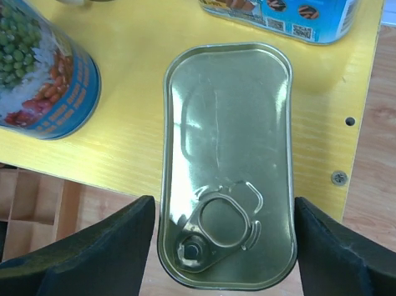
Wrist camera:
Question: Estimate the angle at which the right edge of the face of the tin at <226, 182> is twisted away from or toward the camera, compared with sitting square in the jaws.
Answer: 4 deg toward the camera

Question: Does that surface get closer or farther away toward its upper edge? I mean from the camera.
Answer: farther away

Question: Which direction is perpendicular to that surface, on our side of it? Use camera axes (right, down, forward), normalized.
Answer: [-0.17, -0.28, -0.94]

